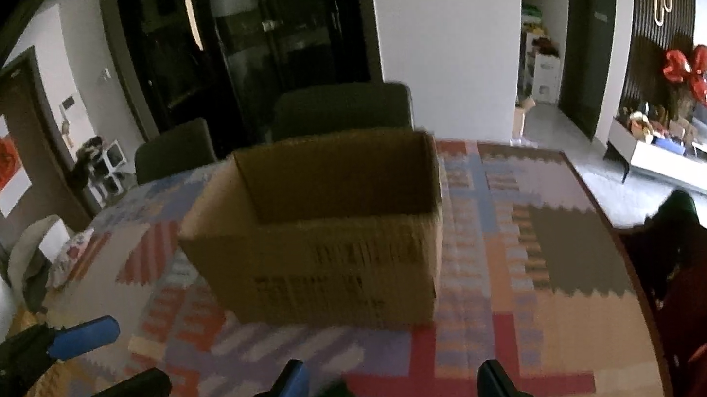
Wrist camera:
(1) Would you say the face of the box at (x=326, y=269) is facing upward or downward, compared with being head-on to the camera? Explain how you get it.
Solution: Normal (right, down, forward): (-0.15, 0.62, -0.77)
Result: down
